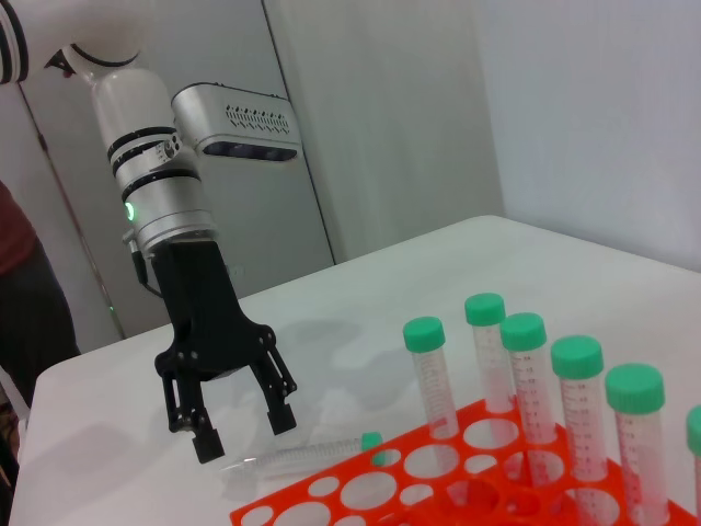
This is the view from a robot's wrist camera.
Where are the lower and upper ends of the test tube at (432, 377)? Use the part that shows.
(445, 438) and (419, 317)
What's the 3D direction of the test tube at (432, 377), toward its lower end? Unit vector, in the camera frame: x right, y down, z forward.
x=0.22, y=0.87, z=0.44
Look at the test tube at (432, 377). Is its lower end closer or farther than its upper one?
Farther.
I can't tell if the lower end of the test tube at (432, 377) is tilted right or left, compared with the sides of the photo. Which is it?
Right.
